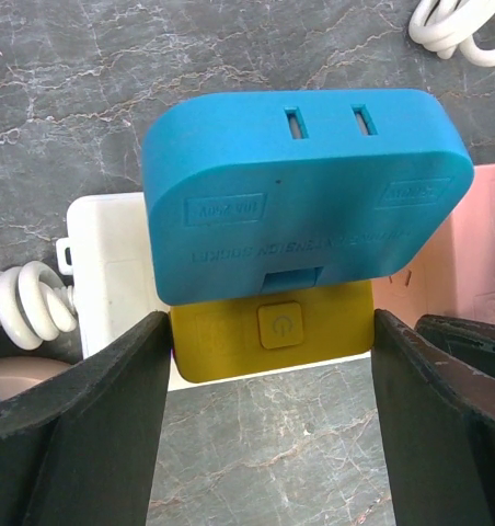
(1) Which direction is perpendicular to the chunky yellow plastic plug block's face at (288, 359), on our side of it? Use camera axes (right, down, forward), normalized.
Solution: x=0.18, y=0.14, z=-0.97
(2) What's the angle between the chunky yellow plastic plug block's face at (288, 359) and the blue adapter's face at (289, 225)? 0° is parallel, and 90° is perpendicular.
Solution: 52°
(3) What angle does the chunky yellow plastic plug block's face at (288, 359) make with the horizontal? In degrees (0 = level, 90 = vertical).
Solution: 5°
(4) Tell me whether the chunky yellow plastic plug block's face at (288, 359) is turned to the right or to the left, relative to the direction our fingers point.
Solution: to the right
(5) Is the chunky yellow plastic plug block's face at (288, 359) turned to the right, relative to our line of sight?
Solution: yes
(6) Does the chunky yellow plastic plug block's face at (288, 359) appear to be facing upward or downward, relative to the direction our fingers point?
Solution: upward
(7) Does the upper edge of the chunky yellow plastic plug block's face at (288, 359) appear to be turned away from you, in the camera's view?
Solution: no
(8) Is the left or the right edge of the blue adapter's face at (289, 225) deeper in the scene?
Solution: the right edge
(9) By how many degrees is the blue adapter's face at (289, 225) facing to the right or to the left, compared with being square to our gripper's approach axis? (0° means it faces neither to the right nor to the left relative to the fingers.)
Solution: to the right by 11°
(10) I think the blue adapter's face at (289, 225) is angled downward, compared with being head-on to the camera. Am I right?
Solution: yes
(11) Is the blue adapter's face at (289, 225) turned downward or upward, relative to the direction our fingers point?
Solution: downward
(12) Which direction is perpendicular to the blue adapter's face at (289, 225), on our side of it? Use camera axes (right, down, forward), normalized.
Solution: x=0.17, y=0.86, z=-0.48
